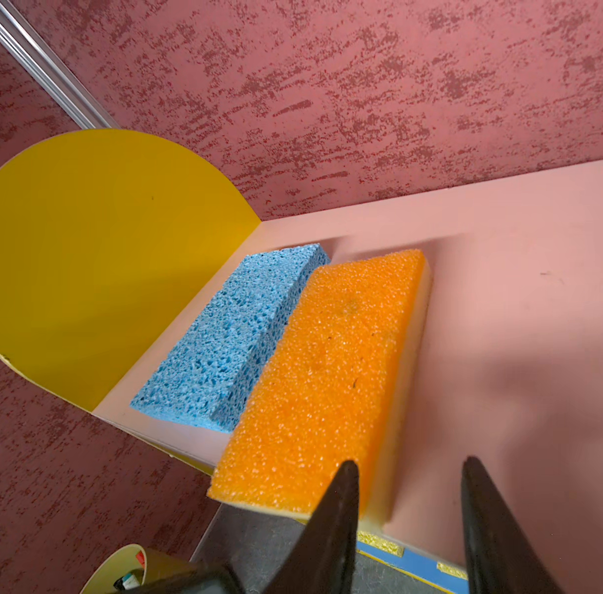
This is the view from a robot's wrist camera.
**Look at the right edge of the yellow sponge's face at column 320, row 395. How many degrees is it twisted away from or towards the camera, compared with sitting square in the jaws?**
towards by 21 deg

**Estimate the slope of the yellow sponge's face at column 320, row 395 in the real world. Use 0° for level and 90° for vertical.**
1 deg

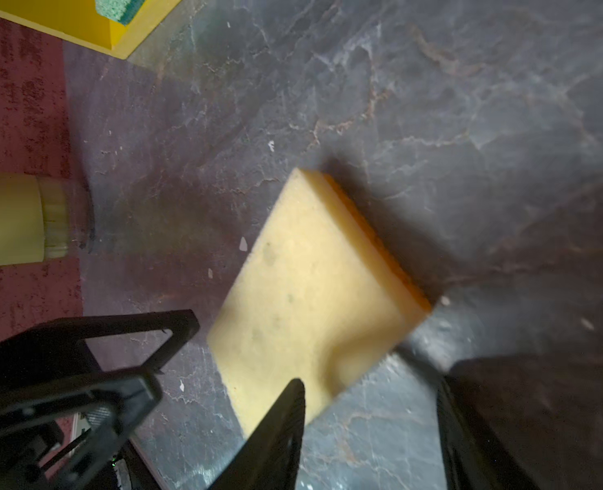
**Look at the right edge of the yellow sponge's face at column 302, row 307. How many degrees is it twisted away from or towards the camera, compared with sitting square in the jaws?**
towards by 36 deg

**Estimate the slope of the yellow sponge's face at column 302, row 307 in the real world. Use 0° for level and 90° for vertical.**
1 deg

